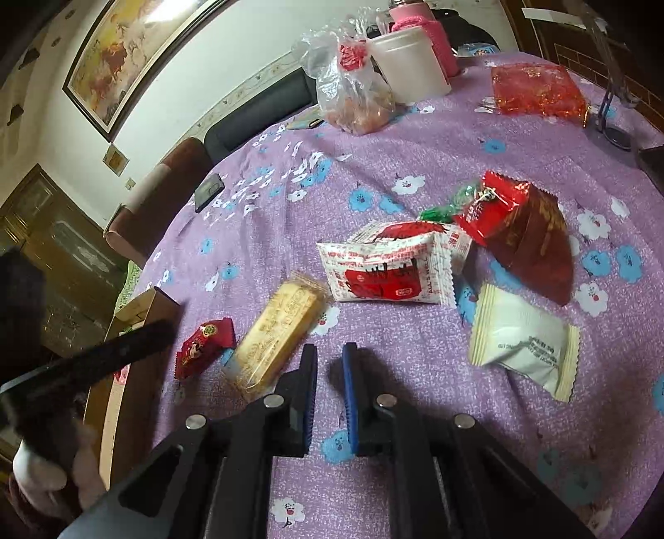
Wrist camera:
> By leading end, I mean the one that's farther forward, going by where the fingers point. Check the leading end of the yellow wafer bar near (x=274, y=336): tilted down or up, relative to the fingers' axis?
Up.
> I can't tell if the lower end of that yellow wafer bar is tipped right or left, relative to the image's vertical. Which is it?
Left.
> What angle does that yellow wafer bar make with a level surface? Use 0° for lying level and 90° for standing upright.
1°.
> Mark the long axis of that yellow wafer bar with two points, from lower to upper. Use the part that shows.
(x=236, y=394) and (x=313, y=277)
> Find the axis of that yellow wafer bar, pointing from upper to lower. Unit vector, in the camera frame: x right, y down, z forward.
[-0.52, 0.79, -0.31]
